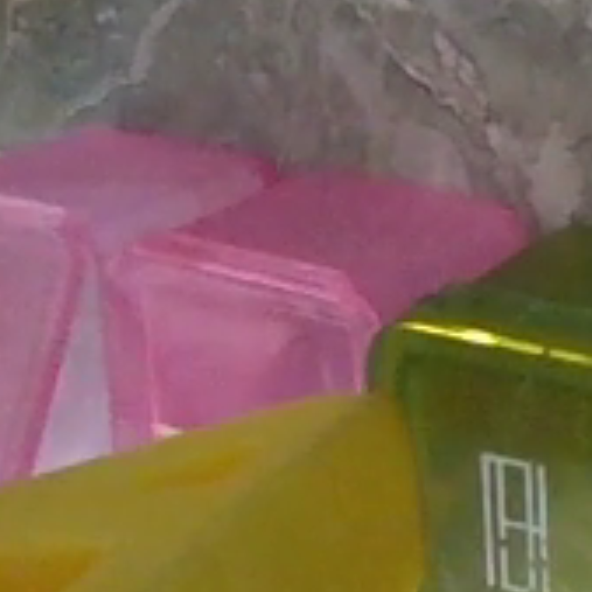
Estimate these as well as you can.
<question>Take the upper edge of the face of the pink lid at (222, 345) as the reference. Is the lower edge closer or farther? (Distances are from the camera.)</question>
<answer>farther</answer>
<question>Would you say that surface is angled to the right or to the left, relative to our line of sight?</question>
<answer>to the left</answer>
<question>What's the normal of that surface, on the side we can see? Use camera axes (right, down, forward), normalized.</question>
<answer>x=-0.66, y=0.32, z=-0.68</answer>
